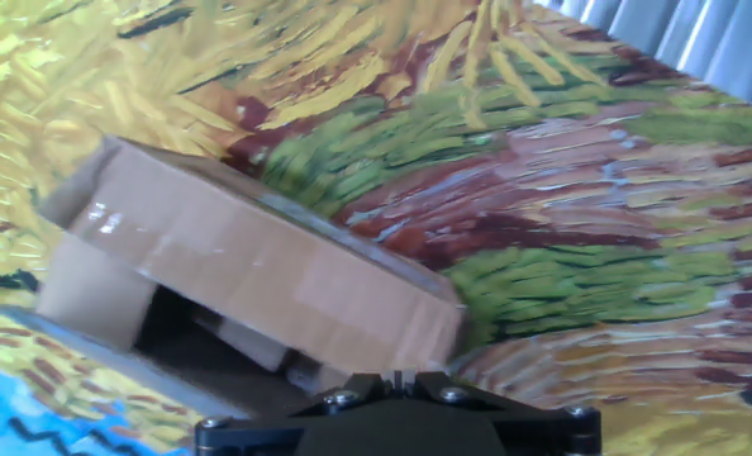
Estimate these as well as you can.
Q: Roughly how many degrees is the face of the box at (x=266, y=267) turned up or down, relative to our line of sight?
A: 27° up
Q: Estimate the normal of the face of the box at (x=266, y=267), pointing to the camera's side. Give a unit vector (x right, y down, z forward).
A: (0.16, -0.51, -0.84)
